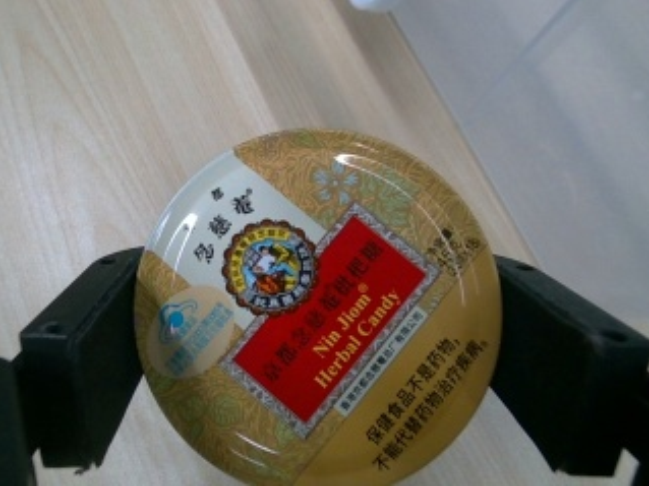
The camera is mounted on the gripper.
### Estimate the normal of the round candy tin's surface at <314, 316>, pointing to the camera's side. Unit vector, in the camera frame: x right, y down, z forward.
[0.11, -0.09, -0.99]

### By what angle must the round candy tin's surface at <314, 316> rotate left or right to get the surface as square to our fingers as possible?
turn it 2° right

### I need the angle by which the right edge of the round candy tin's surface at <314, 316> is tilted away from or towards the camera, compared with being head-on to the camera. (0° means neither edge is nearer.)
5° away

